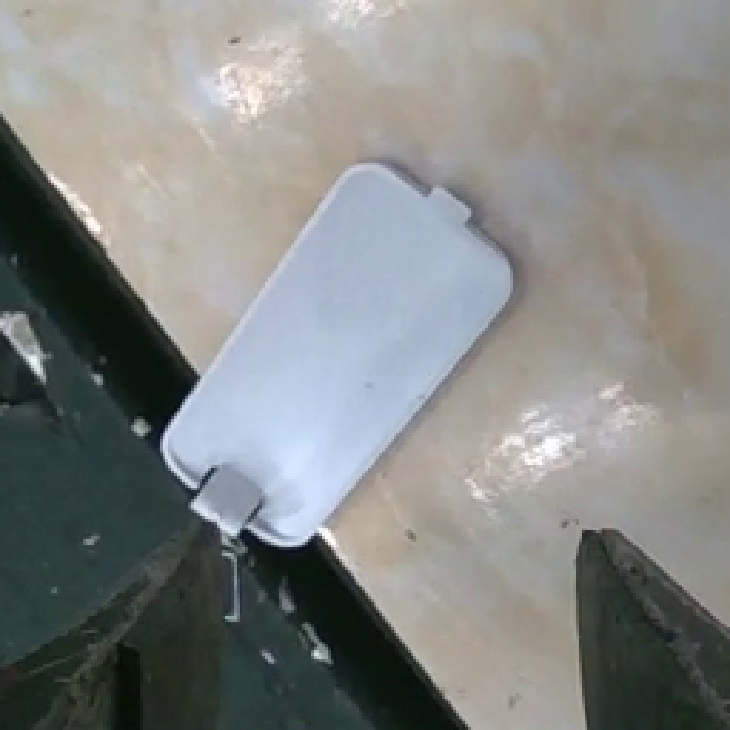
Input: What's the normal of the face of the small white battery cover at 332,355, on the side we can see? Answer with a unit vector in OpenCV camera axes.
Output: (-0.26, 0.36, -0.89)
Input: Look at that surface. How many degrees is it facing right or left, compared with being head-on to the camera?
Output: 18° left.
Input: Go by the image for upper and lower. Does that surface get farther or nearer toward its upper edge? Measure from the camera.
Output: Nearer.
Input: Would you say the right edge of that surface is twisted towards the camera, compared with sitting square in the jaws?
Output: Yes.
